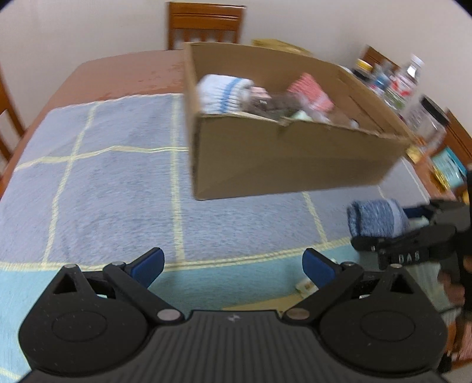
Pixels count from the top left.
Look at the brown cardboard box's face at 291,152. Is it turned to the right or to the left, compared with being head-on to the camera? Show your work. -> Normal (right, down, forward): (0.18, 0.82, -0.54)
Result: right
